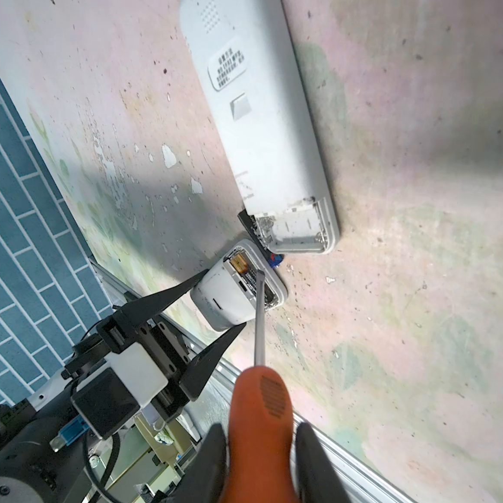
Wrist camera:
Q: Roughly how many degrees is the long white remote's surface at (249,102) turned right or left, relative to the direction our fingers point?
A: 43 deg left
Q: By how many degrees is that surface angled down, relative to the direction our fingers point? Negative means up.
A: 15
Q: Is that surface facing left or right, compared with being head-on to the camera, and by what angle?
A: 44 deg left
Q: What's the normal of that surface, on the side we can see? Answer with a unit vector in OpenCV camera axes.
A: (-0.67, 0.46, -0.58)
